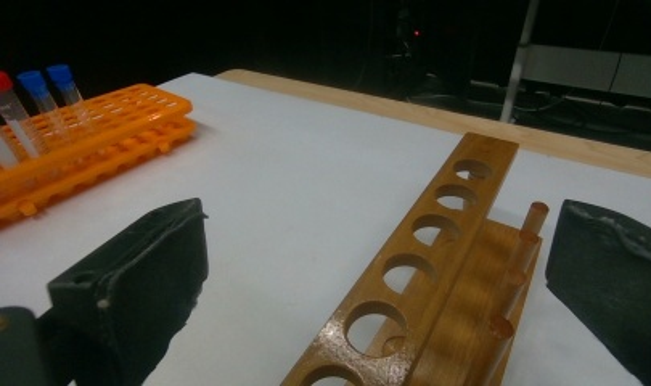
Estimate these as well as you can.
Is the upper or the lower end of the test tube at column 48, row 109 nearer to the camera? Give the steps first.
Ends: lower column 68, row 144; upper column 27, row 72
Axis, upper to lower (right, down, forward): (-0.09, 0.69, 0.72)
Result: upper

